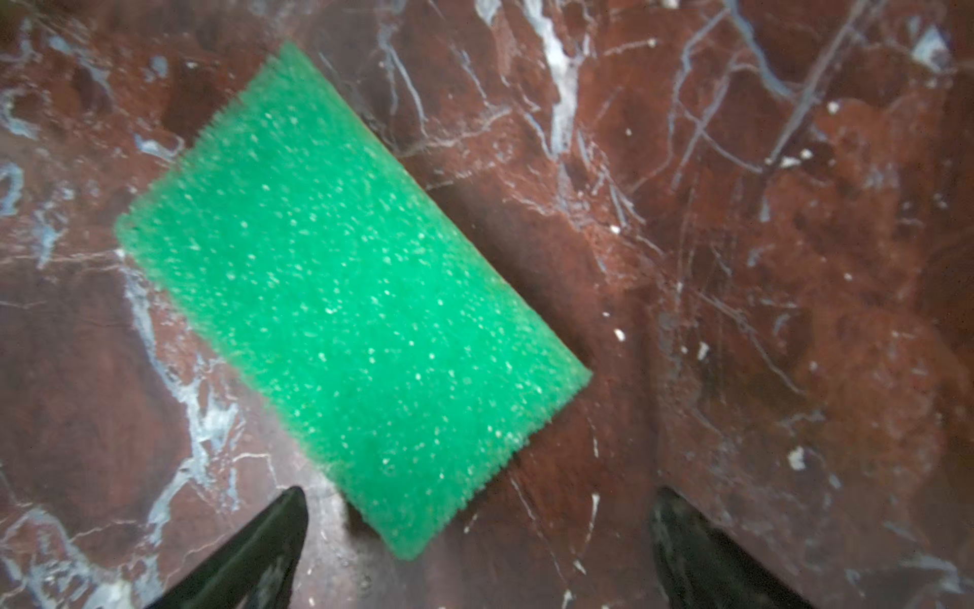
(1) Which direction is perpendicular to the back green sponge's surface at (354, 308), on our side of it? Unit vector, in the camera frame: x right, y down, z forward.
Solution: (0.06, -0.05, -1.00)
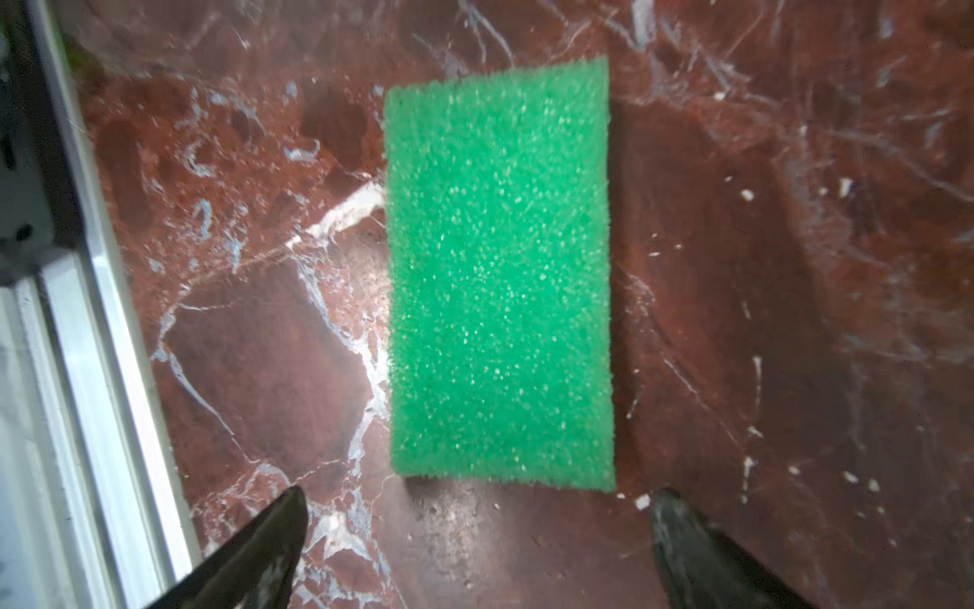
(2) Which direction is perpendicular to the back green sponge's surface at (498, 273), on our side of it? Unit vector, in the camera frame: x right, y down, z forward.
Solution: (-0.18, -0.04, -0.98)
